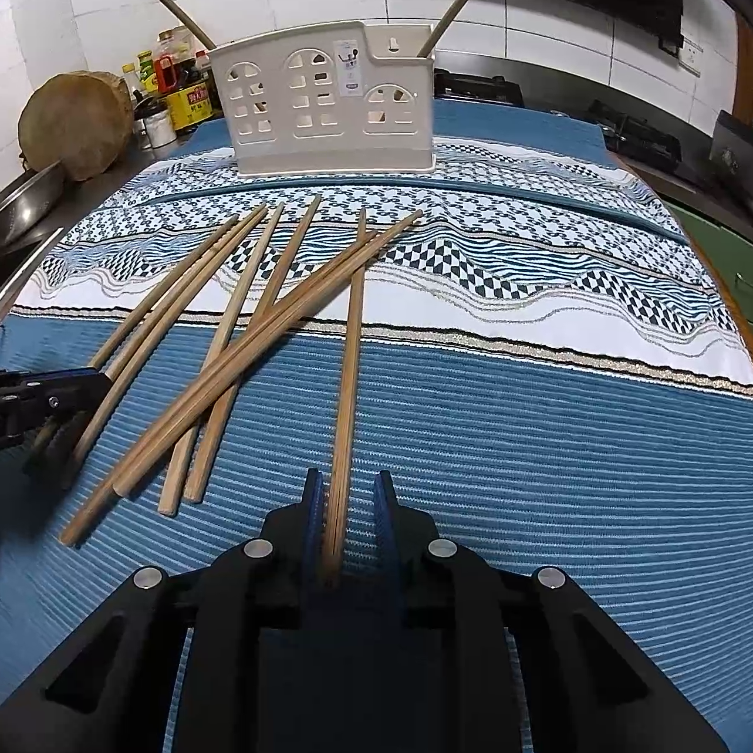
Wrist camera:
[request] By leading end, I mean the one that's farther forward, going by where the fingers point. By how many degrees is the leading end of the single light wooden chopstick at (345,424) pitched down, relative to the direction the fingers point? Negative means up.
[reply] -42
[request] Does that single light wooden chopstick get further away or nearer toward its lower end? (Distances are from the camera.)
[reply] Nearer
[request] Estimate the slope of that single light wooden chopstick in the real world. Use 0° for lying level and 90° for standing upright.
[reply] 0 degrees
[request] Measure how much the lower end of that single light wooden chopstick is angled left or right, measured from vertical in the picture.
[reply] 5 degrees left
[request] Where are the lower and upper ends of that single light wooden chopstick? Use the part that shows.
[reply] (331,580) and (358,267)
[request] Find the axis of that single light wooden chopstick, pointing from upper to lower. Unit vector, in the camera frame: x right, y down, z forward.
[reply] x=-0.03, y=0.82, z=-0.58
